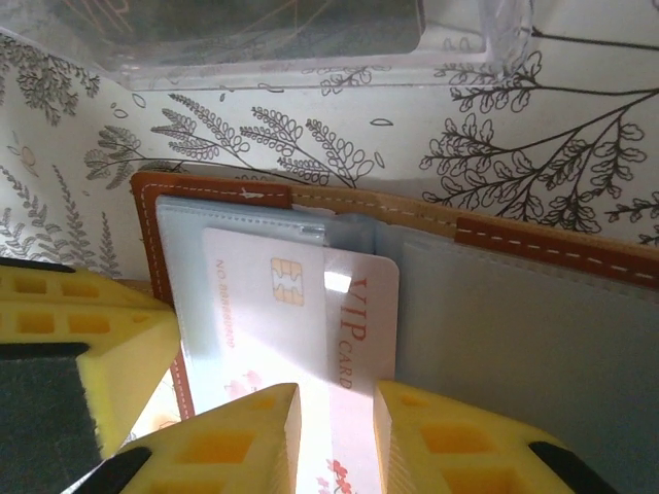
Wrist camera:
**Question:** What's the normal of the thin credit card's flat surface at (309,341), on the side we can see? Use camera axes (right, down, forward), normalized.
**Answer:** (-0.49, 0.32, -0.81)

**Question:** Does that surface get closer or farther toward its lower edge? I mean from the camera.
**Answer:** Farther.

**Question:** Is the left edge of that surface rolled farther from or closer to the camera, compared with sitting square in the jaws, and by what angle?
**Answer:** 29 degrees farther.

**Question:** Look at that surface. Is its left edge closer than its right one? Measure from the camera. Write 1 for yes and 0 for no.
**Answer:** 0

